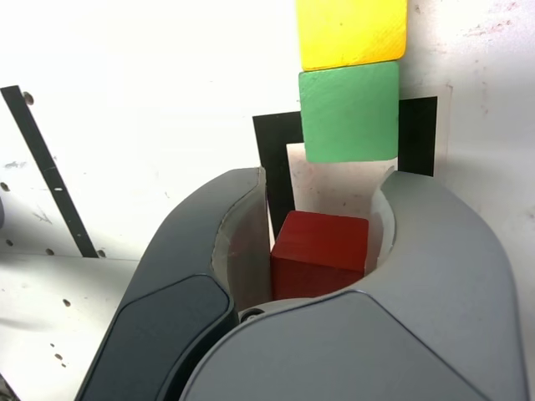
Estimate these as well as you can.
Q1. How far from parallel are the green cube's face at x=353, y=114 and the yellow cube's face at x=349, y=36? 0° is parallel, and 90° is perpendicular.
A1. 3 degrees

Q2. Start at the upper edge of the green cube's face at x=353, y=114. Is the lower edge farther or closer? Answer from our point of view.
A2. farther

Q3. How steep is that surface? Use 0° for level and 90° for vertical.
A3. 2 degrees

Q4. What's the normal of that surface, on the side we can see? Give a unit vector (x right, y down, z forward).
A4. x=-0.27, y=0.42, z=-0.86

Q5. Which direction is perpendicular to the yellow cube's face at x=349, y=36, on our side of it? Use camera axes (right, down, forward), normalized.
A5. x=-0.23, y=0.46, z=-0.86

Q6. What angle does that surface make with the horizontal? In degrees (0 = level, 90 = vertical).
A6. 3 degrees

